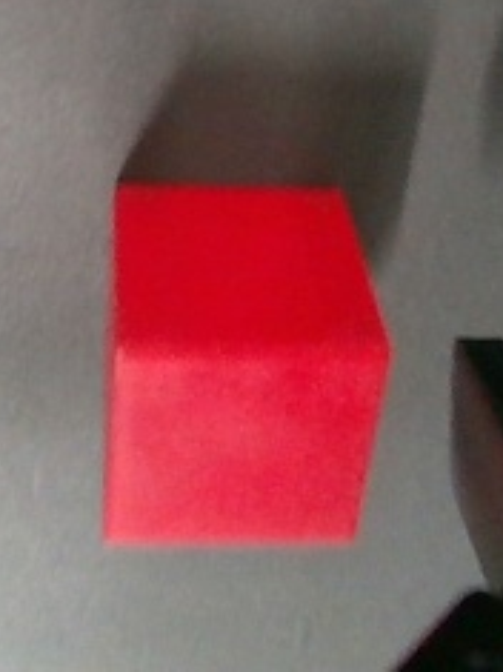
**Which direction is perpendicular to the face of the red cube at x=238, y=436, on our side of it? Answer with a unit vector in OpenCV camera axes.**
(0.10, 0.62, -0.77)

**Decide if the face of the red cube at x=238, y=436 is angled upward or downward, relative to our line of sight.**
Downward

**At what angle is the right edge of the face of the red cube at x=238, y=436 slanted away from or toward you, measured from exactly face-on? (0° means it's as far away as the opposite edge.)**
Away from me by 7°

